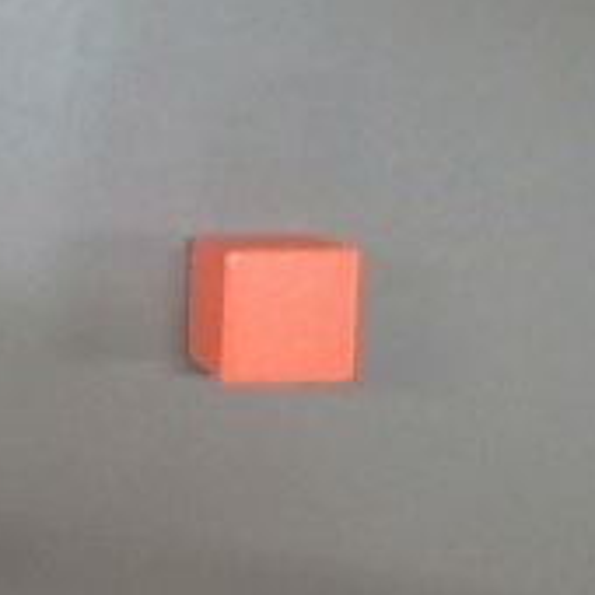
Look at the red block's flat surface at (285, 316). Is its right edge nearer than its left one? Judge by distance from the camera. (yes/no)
no
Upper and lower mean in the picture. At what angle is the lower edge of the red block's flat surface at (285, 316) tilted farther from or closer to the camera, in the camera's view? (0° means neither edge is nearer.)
8° farther
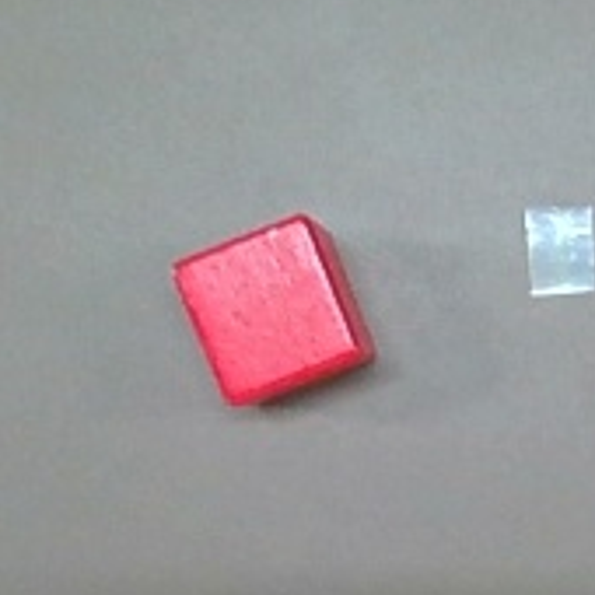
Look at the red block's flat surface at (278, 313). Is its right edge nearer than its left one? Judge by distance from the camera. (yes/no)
yes
